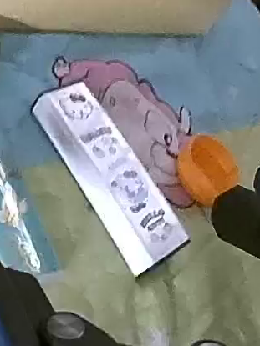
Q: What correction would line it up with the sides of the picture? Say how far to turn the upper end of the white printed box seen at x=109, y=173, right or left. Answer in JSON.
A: {"turn": "right", "degrees": 33}
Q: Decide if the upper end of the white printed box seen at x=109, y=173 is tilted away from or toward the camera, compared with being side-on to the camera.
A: away
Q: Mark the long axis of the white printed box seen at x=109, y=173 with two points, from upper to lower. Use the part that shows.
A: x=50, y=87 and x=163, y=261
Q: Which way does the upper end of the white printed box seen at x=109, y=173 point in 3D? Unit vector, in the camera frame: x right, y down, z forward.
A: (-0.56, -0.81, 0.18)
